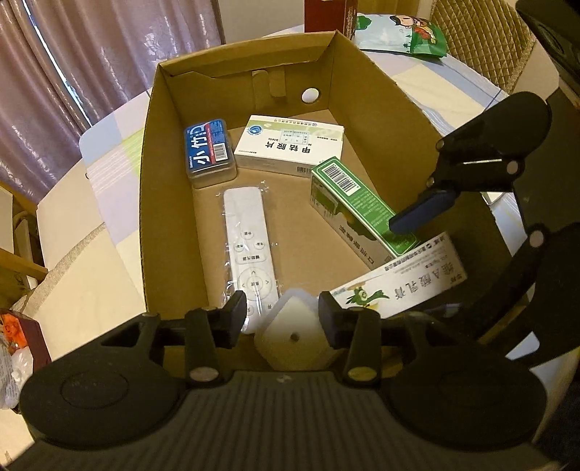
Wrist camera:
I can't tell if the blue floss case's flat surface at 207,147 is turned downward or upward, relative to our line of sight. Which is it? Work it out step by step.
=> Normal (right, down, forward): (0.04, -0.43, -0.90)
Result: Up
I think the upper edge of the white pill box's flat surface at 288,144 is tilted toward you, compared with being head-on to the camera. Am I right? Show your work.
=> Normal (right, down, forward): (-0.02, -0.41, -0.91)
Result: Nope
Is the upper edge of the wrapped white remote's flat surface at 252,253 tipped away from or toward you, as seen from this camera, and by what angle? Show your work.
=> Normal (right, down, forward): (0.10, -0.38, -0.92)
Result: Away by 18°
